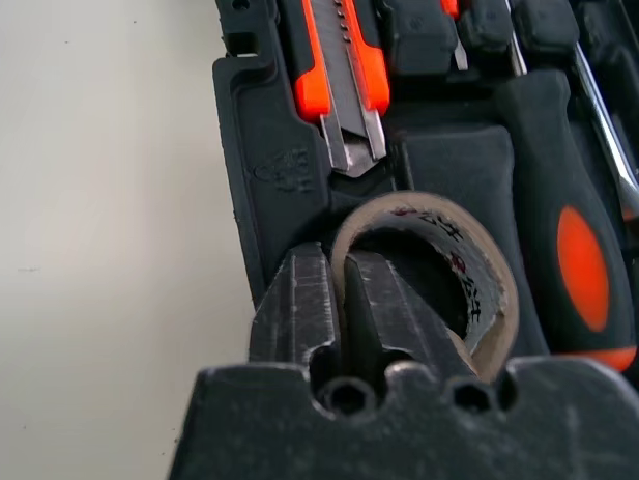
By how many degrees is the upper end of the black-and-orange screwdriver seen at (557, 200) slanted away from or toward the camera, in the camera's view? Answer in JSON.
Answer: {"direction": "away", "degrees": 14}
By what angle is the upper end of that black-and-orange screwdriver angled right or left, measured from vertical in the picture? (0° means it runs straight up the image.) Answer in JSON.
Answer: {"direction": "left", "degrees": 15}
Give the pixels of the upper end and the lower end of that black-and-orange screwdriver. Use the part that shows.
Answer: (513, 33) and (601, 371)
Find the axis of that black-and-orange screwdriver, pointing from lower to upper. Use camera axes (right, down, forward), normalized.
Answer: (-0.12, -0.97, 0.22)
